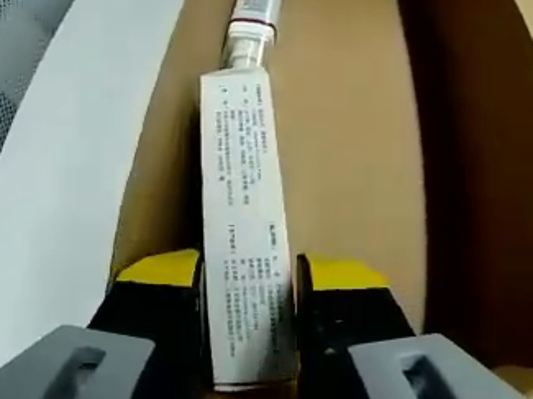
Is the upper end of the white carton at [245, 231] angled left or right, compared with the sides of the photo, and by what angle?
Left by 4°

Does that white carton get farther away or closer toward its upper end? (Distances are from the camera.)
Farther away

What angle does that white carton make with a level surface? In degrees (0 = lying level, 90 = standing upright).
3°

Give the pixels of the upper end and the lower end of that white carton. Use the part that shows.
[235, 70] and [256, 389]

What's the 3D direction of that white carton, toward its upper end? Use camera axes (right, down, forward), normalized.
x=-0.08, y=-0.98, z=0.20

